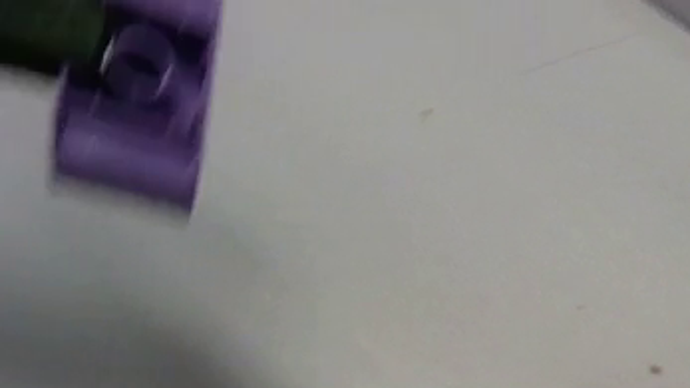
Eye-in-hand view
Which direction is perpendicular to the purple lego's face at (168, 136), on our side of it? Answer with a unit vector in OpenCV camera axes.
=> x=0.39, y=0.01, z=-0.92
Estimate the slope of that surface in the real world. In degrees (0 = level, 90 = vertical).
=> 47°
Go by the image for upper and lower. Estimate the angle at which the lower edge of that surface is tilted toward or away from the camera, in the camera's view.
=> 2° toward
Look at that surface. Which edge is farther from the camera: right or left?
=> right
